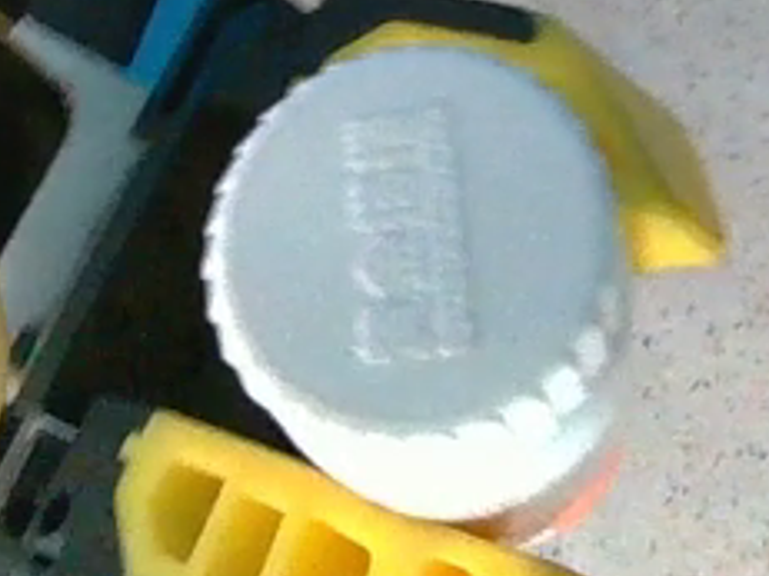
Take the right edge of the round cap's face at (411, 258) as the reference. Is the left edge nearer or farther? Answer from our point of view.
Farther
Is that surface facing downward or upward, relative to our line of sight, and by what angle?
15° upward
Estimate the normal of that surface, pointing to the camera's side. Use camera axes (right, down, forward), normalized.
x=-0.18, y=-0.24, z=-0.95
